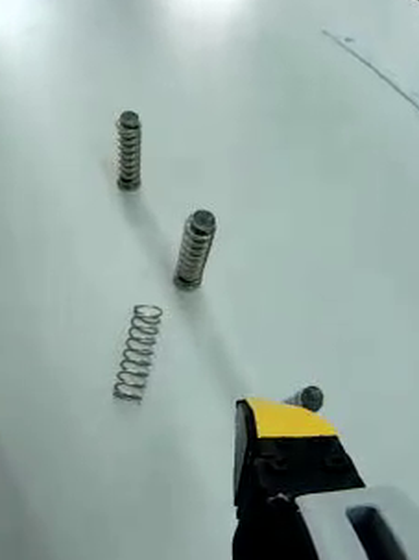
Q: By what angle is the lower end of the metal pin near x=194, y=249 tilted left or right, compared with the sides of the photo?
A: 14° left.
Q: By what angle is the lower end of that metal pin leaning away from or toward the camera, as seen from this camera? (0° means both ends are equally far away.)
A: 55° away.
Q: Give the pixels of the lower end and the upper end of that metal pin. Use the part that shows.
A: x=184, y=289 and x=204, y=209
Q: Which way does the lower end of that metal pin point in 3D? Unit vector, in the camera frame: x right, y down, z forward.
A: x=-0.18, y=0.51, z=0.84
